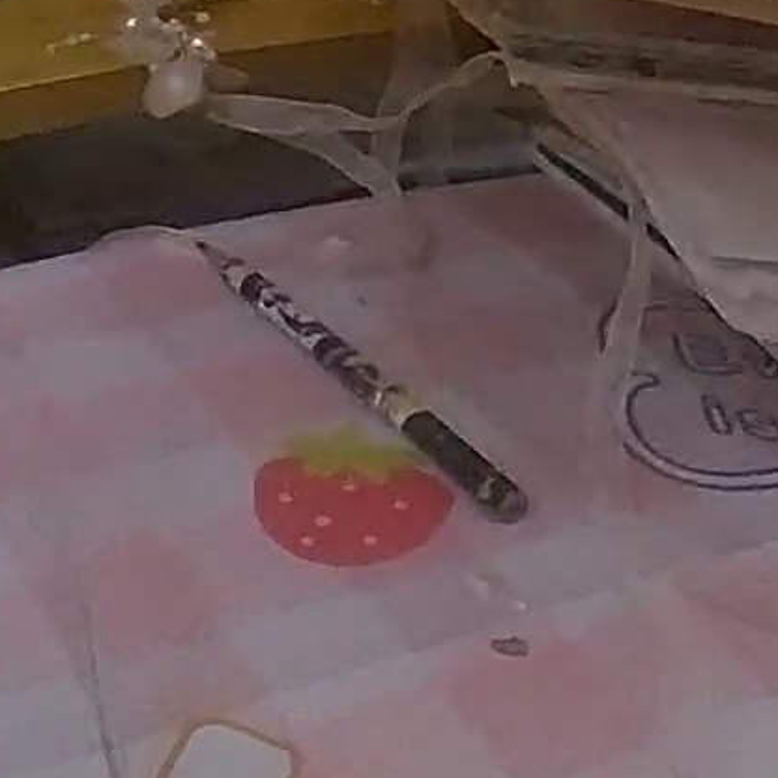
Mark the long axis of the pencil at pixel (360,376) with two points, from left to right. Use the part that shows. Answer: (192,241) and (523,517)
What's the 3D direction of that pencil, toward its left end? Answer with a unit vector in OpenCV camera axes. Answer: x=-0.56, y=-0.48, z=0.68
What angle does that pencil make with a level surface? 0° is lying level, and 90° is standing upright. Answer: 0 degrees
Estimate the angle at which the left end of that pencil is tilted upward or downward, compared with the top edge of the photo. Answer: 40 degrees up
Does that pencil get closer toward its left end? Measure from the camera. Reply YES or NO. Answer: NO
